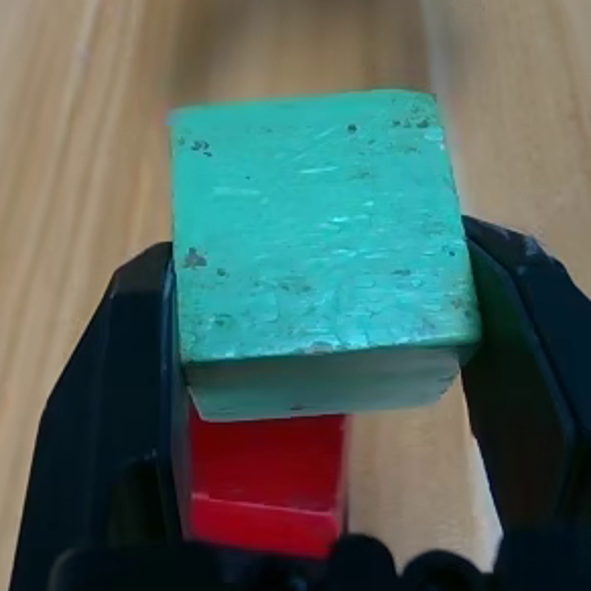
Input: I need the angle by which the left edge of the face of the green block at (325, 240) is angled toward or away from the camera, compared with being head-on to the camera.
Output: 5° toward
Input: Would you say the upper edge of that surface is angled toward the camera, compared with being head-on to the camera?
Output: no
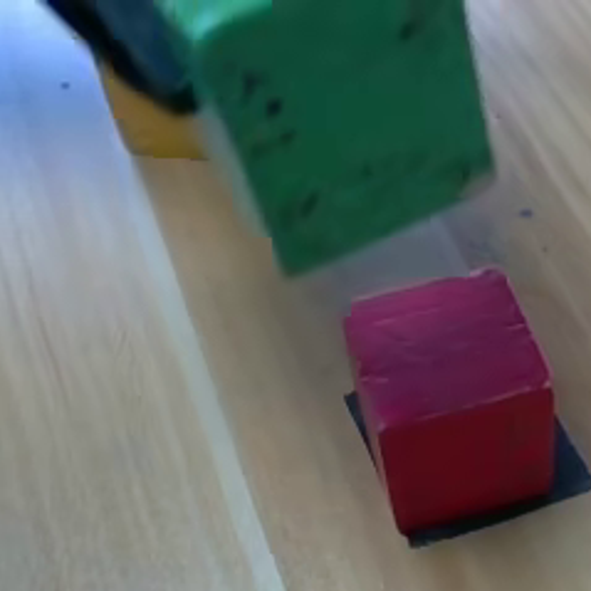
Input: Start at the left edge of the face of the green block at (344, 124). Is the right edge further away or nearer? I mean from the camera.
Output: further away
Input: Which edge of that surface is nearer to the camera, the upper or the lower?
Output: upper
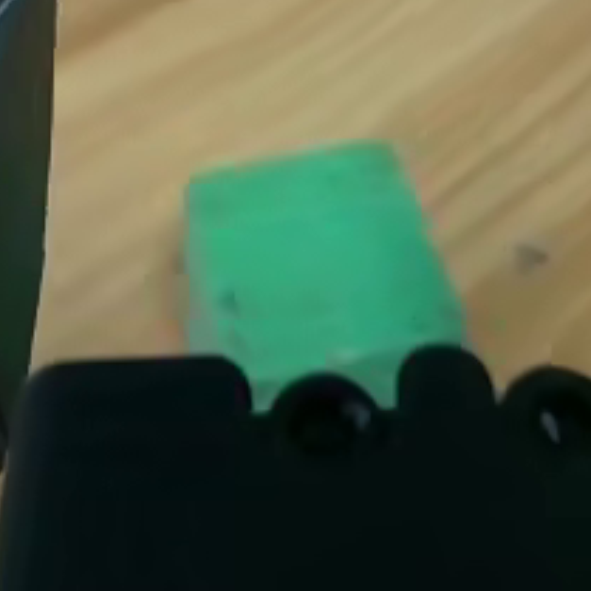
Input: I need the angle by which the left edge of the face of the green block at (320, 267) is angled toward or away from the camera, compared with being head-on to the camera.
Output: 4° toward
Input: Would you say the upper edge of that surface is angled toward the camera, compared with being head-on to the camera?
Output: no
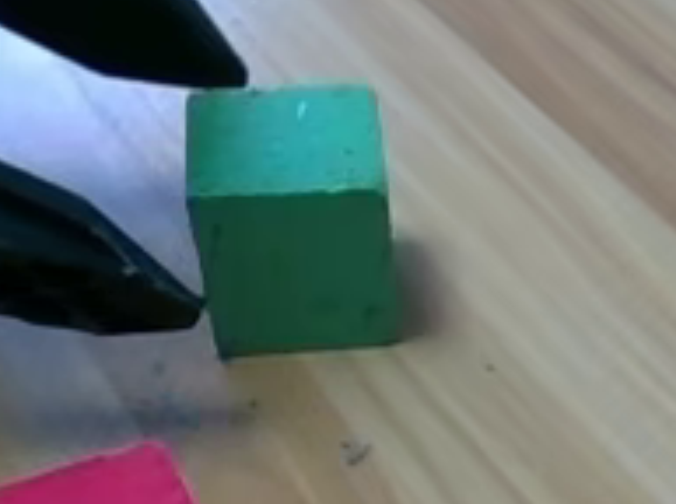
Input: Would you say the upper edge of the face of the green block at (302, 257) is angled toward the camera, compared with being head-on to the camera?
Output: yes
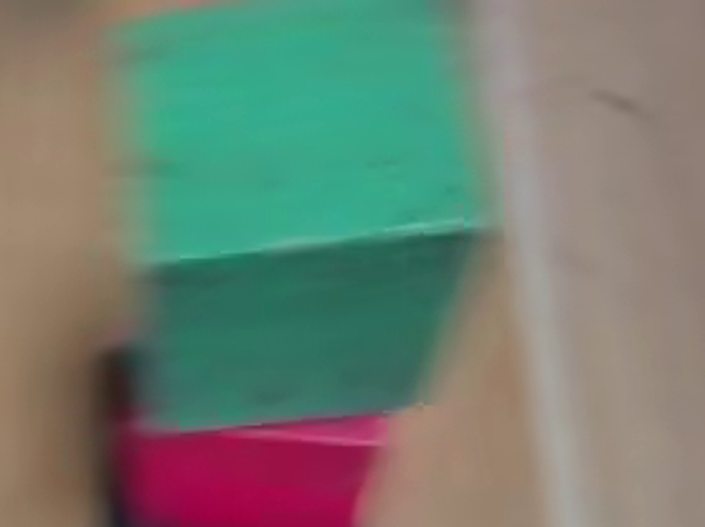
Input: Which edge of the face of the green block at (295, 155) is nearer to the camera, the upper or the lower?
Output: lower
